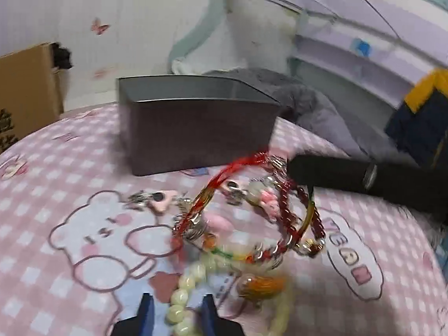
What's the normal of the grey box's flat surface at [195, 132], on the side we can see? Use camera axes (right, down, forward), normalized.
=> [0.45, 0.55, -0.70]
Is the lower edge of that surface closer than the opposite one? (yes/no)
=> No
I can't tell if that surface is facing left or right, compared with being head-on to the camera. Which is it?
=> Right
